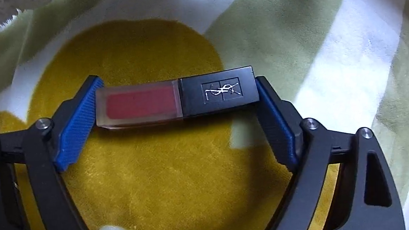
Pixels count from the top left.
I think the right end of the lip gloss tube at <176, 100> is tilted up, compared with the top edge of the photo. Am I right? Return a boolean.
true

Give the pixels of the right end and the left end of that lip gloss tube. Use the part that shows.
<255, 81> and <94, 112>

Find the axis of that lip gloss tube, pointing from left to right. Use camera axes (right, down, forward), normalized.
x=0.97, y=-0.22, z=0.09

